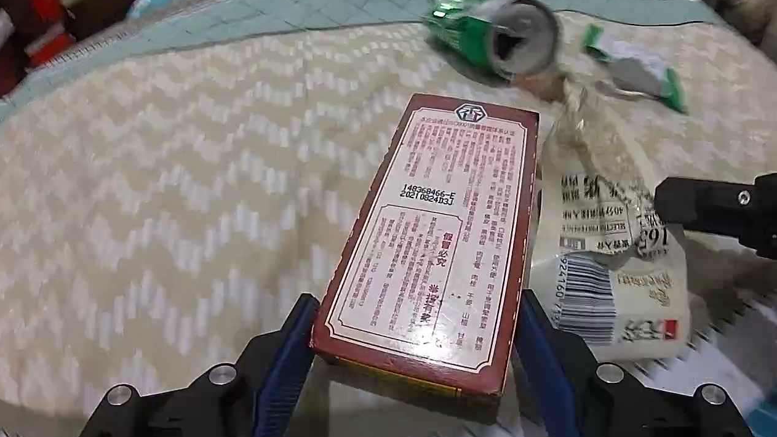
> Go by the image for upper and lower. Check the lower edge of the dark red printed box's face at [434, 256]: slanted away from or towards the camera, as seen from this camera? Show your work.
Normal (right, down, forward): (-0.12, -0.58, -0.81)
Result: towards
